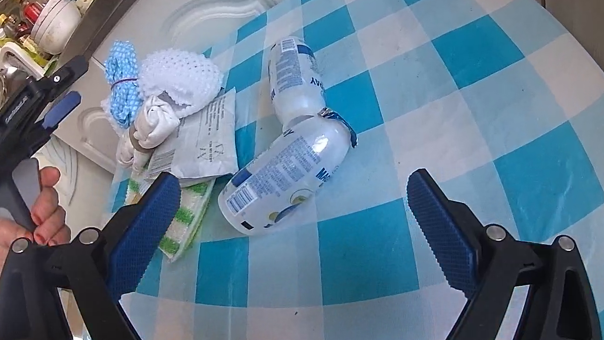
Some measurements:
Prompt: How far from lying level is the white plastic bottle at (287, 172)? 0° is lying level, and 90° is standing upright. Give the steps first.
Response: Ends: right (344, 120); left (229, 222)
Axis, left to right (right, down, forward): (0.74, -0.67, -0.11)
Up: (-0.53, -0.40, -0.75)
Result: 2 degrees

